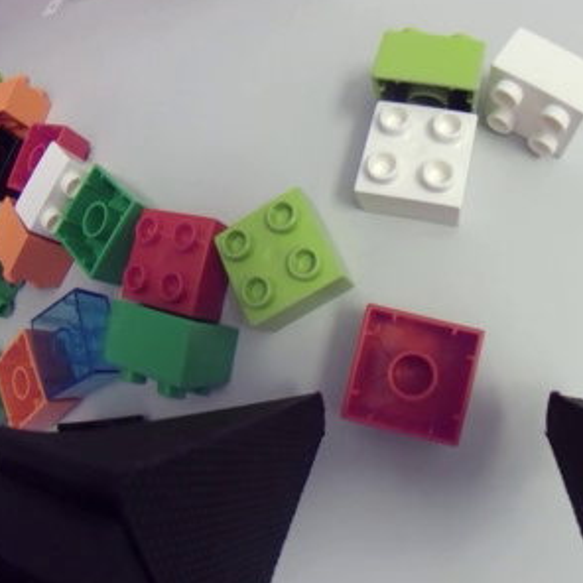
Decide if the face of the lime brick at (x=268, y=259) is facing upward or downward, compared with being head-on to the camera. upward
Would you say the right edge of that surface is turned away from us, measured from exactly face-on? no
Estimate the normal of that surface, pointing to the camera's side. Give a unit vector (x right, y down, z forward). [-0.33, -0.12, -0.94]
